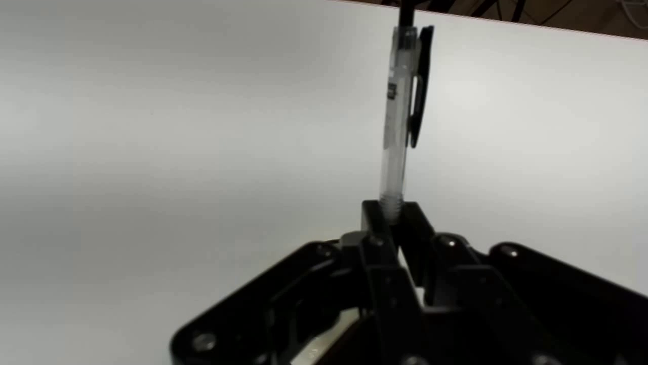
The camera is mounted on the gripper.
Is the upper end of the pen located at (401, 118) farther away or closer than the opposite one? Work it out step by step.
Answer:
Ends: upper (417, 1); lower (387, 223)
Axis, lower to upper (right, down, forward): (0.06, -0.94, -0.34)
Result: closer
